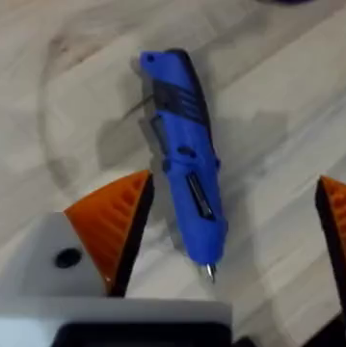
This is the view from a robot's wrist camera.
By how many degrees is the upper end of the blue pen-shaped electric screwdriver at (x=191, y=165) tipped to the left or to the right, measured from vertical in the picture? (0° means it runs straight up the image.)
11 degrees to the left
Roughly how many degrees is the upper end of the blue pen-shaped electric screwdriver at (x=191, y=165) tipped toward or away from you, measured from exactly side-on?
9 degrees toward me
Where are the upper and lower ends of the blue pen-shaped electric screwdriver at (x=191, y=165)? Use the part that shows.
(x=168, y=48) and (x=214, y=280)
